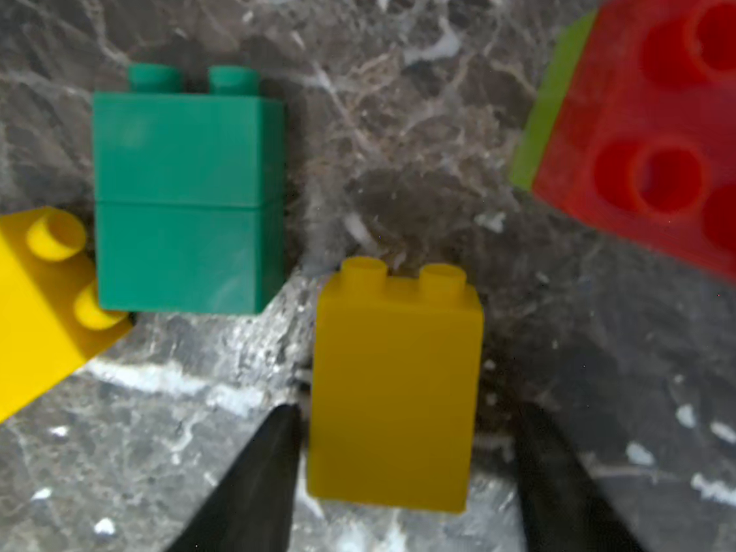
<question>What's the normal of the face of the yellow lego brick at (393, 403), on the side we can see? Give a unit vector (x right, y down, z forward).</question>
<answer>[-0.15, 0.24, -0.96]</answer>
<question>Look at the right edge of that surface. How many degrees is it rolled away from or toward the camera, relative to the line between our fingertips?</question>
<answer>4 degrees toward</answer>
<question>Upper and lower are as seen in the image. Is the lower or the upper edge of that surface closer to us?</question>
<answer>upper</answer>
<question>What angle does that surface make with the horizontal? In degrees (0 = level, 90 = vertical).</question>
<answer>5 degrees</answer>
